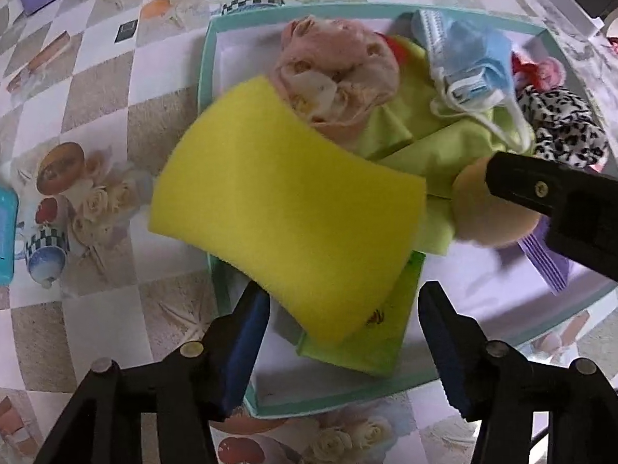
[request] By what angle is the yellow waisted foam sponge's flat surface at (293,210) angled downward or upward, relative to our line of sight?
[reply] up by 12°
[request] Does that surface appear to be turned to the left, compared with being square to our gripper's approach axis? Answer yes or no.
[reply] no
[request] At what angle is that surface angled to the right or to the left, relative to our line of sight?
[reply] right by 2°
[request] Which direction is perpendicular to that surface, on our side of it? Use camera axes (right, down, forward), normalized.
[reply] [0.09, -0.15, -0.98]
